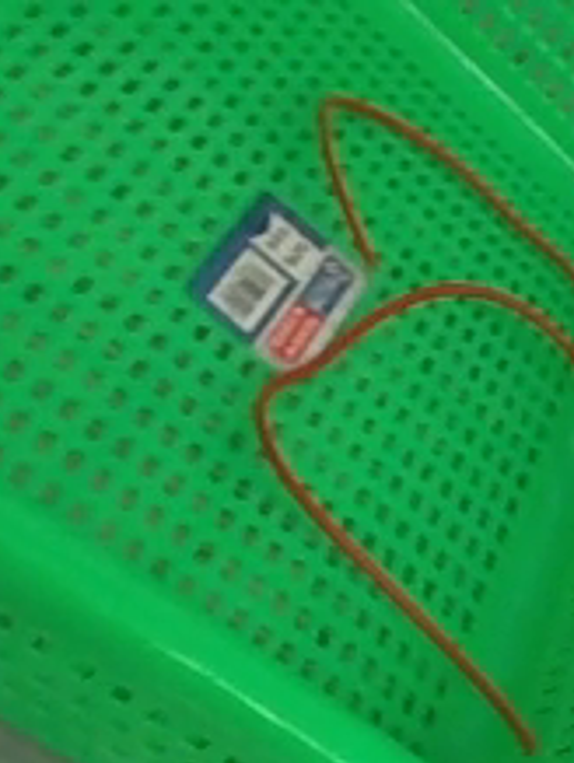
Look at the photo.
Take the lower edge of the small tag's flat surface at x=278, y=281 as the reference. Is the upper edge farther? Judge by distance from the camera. Yes
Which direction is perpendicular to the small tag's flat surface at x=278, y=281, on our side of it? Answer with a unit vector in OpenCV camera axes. [0.47, -0.58, -0.67]
